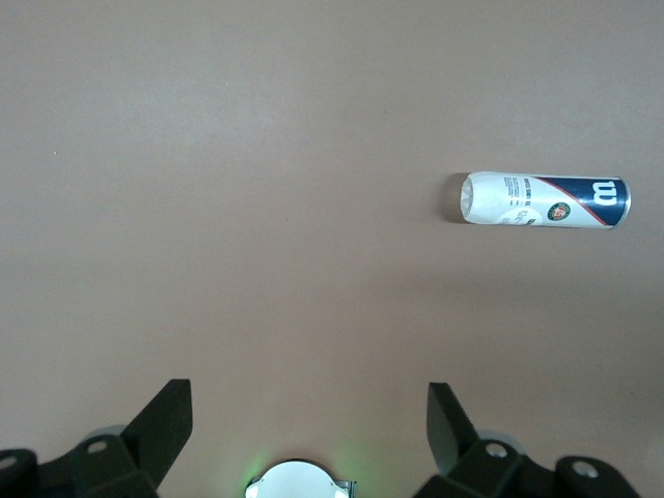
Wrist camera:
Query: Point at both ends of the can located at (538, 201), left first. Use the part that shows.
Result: (461, 197) and (629, 207)
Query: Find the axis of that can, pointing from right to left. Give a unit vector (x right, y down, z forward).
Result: [-1.00, -0.06, 0.03]
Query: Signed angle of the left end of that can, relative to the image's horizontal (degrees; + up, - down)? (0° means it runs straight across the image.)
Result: 3
